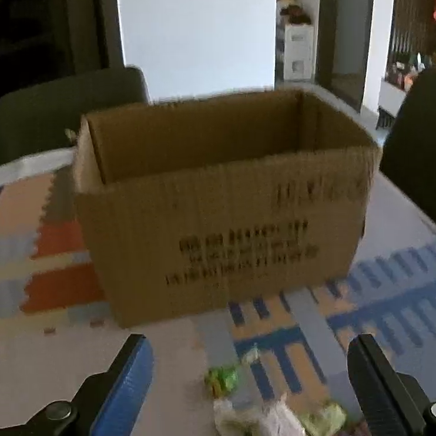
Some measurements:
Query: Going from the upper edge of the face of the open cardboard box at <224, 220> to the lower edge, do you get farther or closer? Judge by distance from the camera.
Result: farther
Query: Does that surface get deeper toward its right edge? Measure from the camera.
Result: yes
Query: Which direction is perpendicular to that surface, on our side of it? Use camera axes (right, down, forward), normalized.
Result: [0.22, 0.61, -0.76]
